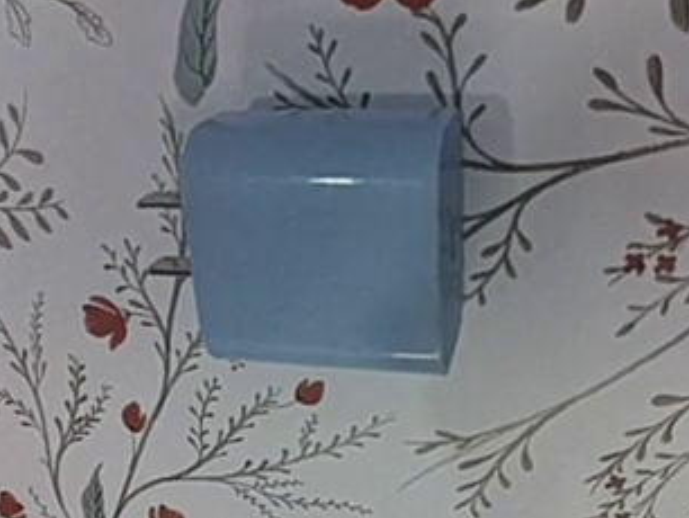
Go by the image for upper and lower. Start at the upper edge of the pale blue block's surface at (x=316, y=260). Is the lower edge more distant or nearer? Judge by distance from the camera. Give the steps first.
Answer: Normal (right, down, forward): (-0.26, 0.37, -0.89)
Result: More distant.
